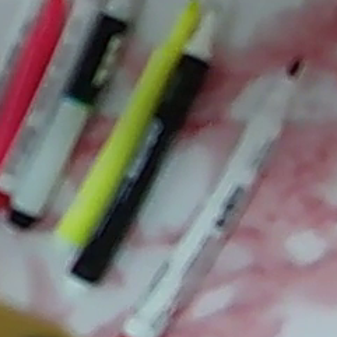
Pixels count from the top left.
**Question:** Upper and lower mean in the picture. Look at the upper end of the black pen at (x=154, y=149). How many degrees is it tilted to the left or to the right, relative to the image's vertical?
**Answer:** to the right by 26 degrees

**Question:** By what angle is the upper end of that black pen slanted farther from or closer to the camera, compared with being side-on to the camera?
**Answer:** 0 degrees

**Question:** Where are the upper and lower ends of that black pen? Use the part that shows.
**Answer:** (x=216, y=11) and (x=83, y=281)

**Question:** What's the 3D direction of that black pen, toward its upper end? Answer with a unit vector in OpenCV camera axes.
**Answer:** [0.43, -0.90, -0.01]

